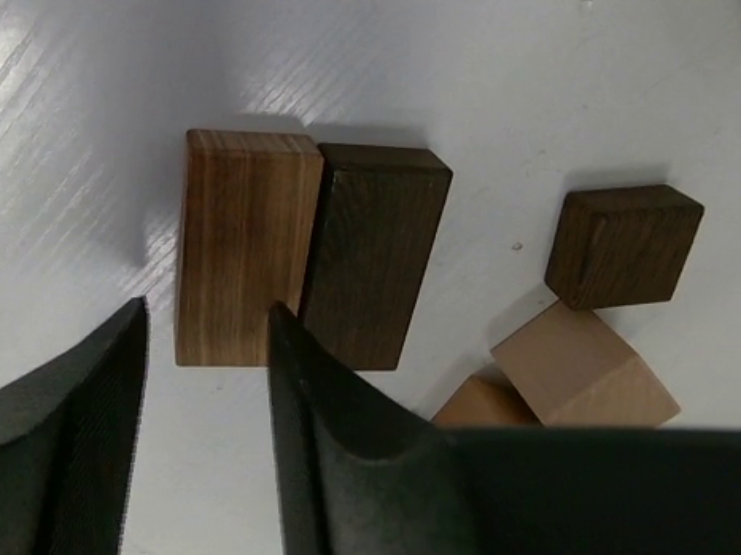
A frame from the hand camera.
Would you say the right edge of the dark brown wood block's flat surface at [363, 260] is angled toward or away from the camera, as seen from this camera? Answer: Away.
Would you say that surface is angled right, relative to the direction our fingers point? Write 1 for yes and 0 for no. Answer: 1
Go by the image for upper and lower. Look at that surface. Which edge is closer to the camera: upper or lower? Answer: Upper.
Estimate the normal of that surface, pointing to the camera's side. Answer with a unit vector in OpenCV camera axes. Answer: x=0.30, y=0.54, z=-0.79
